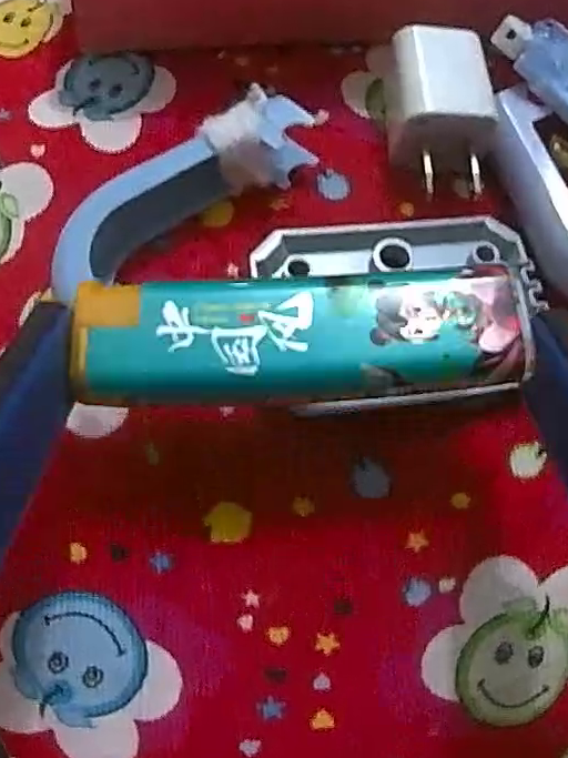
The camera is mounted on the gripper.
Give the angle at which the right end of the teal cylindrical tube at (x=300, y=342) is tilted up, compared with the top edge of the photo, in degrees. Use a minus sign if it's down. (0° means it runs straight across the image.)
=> 4
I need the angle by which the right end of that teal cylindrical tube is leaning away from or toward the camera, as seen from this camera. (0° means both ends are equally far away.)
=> 2° away from the camera
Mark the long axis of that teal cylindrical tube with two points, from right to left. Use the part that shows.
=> (x=528, y=317) and (x=70, y=351)
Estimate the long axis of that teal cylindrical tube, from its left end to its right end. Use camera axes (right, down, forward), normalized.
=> (1.00, -0.07, 0.01)
